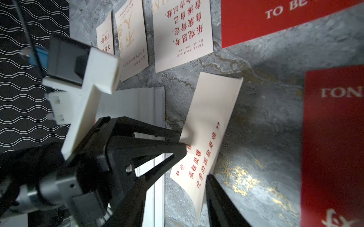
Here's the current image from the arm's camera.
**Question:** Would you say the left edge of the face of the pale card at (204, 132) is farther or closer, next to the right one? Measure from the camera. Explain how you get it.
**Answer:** Normal (right, down, forward): [-0.61, 0.03, -0.79]
Result: farther

